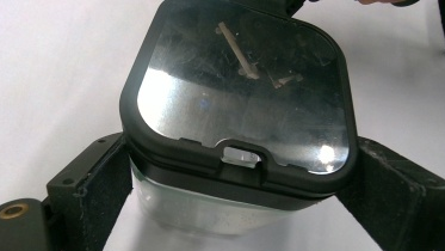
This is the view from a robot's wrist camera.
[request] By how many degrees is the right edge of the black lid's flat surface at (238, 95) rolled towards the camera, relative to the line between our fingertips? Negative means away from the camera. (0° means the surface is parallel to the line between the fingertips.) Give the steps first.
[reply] Normal (right, down, forward): x=0.20, y=-0.47, z=-0.86
Line between the fingertips: x=1.00, y=0.01, z=0.07
Result: -8
